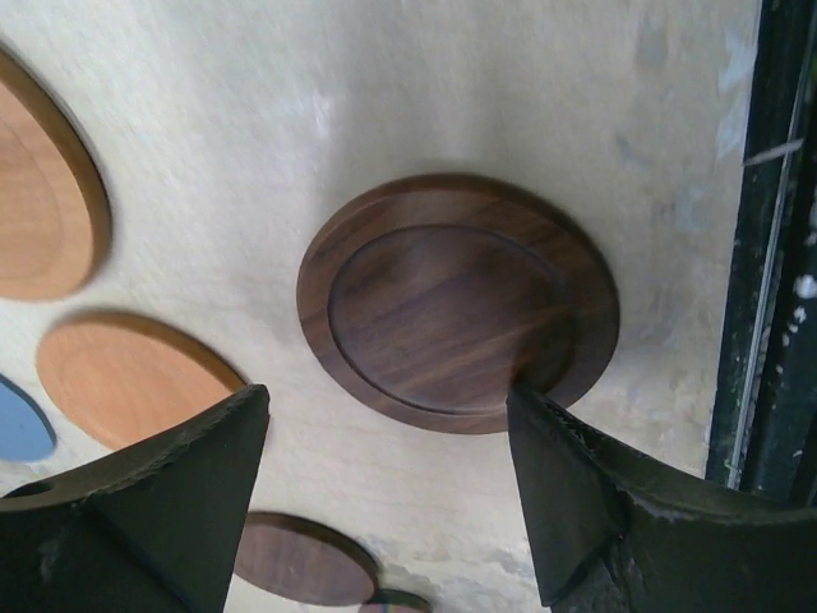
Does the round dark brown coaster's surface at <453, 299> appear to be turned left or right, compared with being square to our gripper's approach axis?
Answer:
left
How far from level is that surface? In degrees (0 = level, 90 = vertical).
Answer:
2°
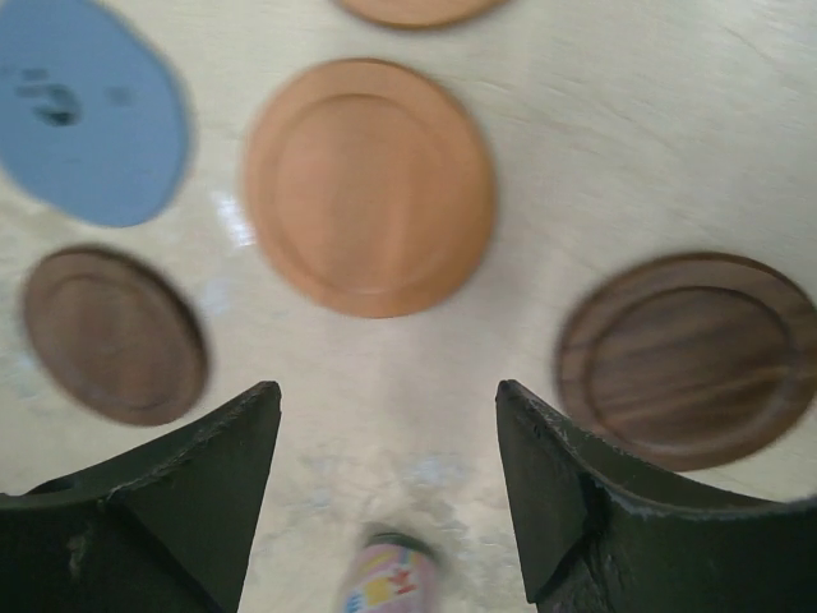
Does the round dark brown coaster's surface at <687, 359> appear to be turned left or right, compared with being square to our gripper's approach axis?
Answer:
left
